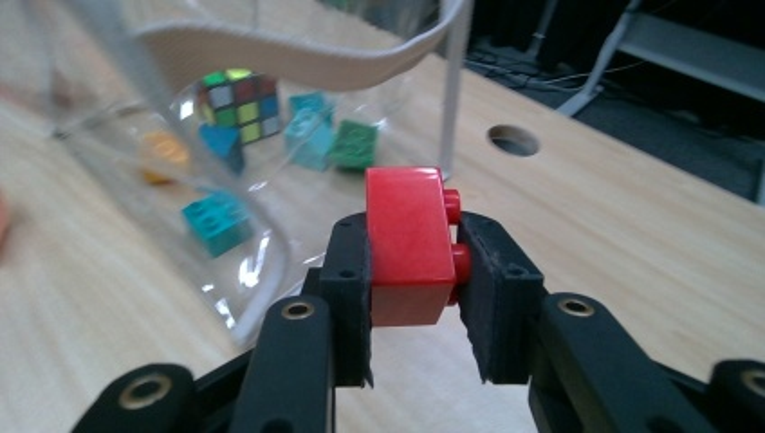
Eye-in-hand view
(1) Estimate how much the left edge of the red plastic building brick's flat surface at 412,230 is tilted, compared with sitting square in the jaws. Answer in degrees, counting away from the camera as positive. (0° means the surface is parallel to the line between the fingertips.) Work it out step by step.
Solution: Normal (right, down, forward): x=-0.02, y=-0.52, z=-0.86
Line between the fingertips: x=1.00, y=0.01, z=0.01
Result: 2
